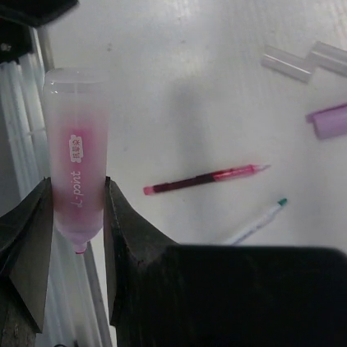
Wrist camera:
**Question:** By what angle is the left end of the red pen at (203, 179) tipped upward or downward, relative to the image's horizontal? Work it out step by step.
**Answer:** Ends: left (143, 191); right (269, 165)
Result: 12 degrees downward.

